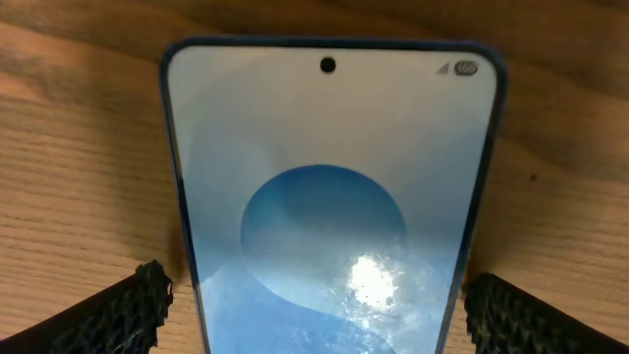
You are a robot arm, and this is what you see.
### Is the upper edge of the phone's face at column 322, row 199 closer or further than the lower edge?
closer

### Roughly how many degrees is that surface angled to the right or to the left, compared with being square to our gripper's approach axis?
to the left by 3°

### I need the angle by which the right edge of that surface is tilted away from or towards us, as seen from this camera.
towards us by 3°

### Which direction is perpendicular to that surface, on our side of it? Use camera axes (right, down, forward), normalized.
(-0.07, 0.39, -0.92)

